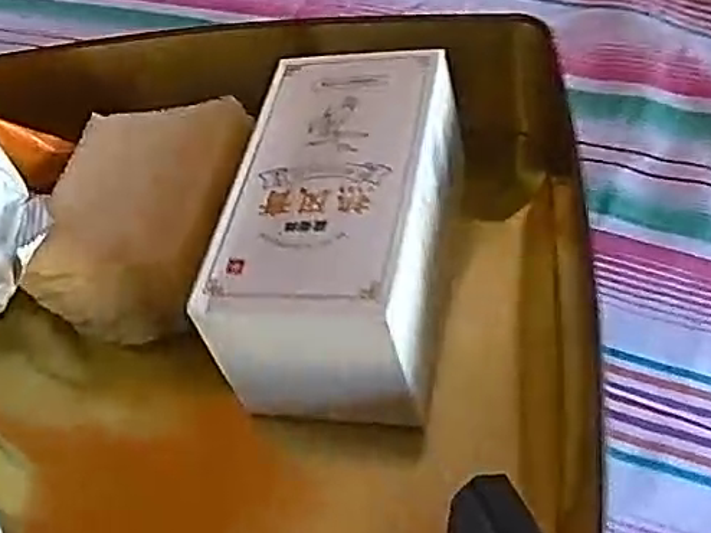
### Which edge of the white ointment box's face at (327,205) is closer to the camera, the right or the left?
The right edge.

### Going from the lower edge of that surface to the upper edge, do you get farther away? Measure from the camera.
Yes.

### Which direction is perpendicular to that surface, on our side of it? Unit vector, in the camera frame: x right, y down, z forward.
[-0.22, -0.62, -0.76]

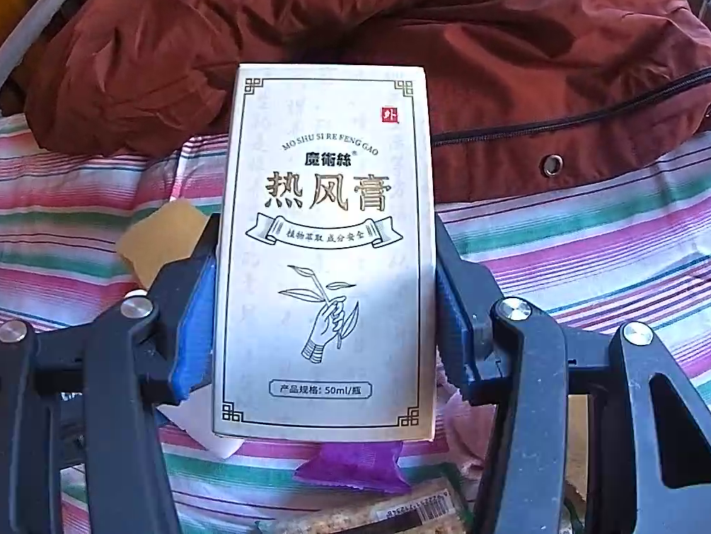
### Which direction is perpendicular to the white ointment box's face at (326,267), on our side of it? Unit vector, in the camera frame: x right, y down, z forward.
[0.05, -0.06, -1.00]

